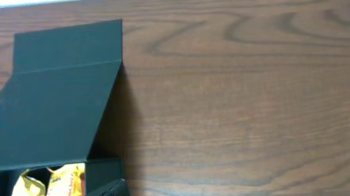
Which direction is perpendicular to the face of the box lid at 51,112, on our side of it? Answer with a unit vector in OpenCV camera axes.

x=-0.33, y=-0.62, z=-0.71

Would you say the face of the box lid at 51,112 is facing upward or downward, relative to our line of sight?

upward

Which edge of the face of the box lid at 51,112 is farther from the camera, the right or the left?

the left edge

